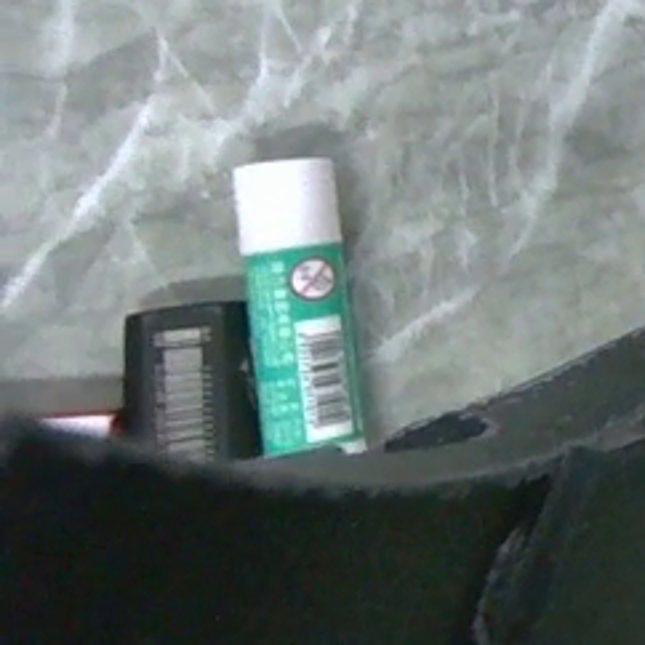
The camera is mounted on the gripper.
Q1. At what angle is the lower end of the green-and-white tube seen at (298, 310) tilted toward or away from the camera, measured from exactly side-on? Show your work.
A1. Ends: lower (321, 461); upper (275, 160)
Axis, upper to lower (right, down, forward): x=0.18, y=0.98, z=0.01
Result: 0°

